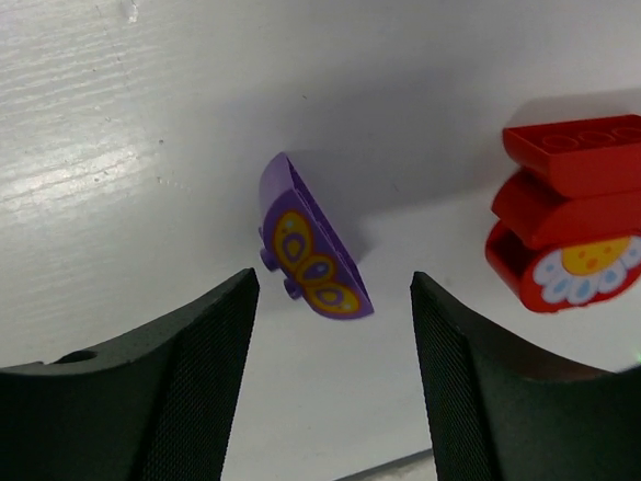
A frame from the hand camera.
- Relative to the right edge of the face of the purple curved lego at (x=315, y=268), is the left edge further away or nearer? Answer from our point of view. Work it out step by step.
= Normal (right, down, forward): x=0.19, y=0.50, z=-0.85
Result: Nearer
